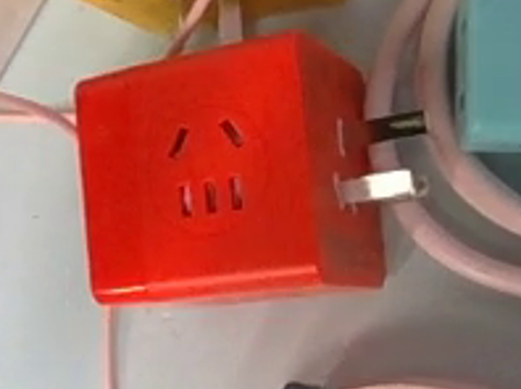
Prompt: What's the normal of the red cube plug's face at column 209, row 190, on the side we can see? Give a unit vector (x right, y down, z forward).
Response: x=-0.33, y=-0.09, z=-0.94

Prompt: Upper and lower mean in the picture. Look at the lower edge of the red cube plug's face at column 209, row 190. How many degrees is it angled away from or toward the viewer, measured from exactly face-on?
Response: 6° toward the viewer.

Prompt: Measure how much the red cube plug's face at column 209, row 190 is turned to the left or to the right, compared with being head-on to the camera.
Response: 22° to the left.

